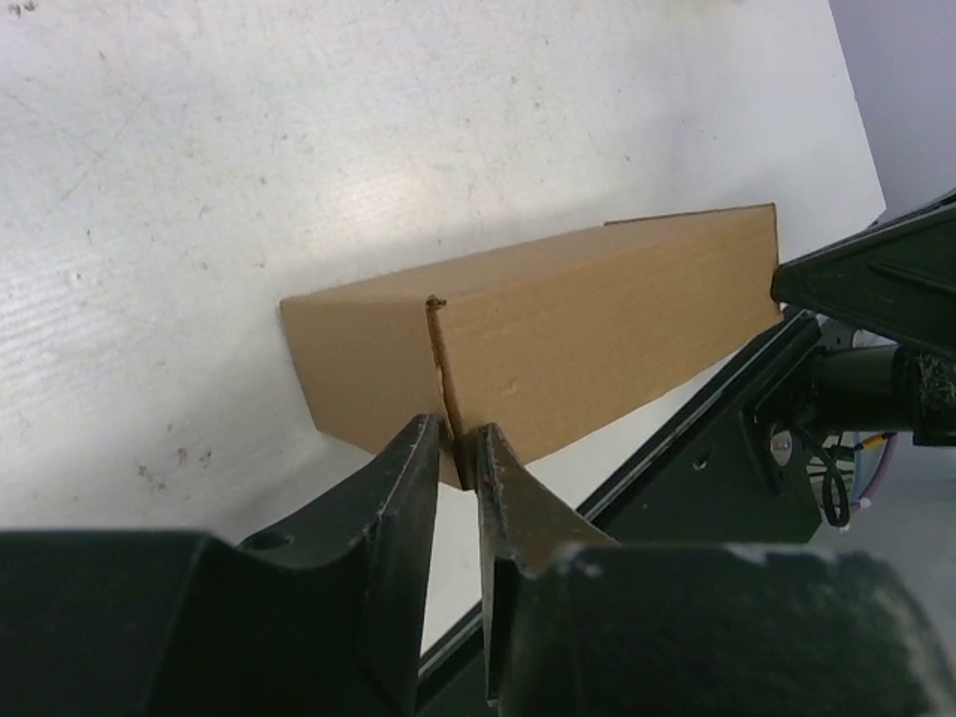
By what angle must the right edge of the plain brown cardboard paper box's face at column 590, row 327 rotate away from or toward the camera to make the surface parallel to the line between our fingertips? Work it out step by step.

Normal (right, down, forward): x=0.63, y=0.05, z=-0.77
Line between the fingertips: x=1.00, y=0.01, z=-0.01
Result: turn it toward the camera by 40 degrees

